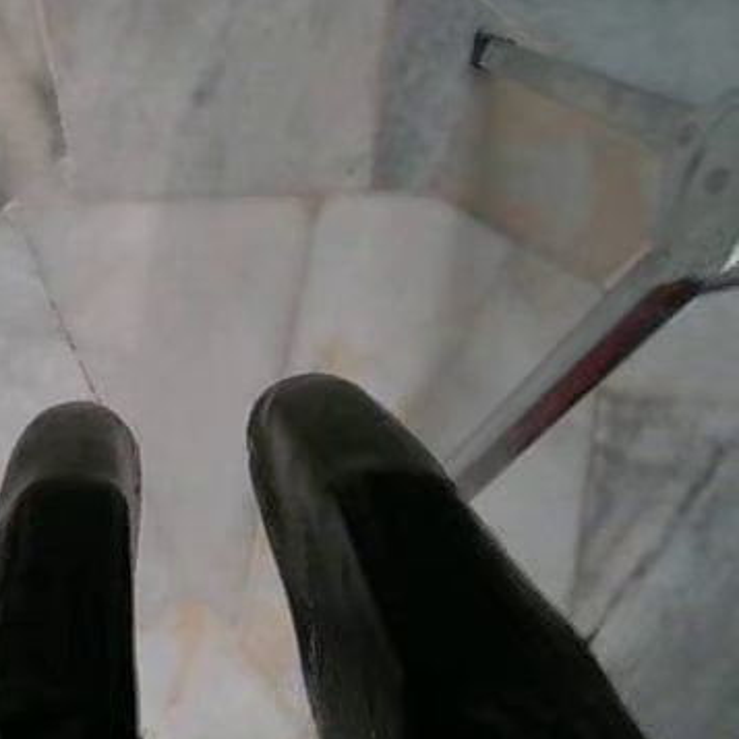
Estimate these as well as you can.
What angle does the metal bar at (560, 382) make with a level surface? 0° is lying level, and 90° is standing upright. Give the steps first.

Ends: right (683, 264); left (452, 487)
Axis, left to right (right, down, forward): (0.38, -0.59, -0.71)
Up: (0.32, -0.05, -0.95)
Result: 56 degrees

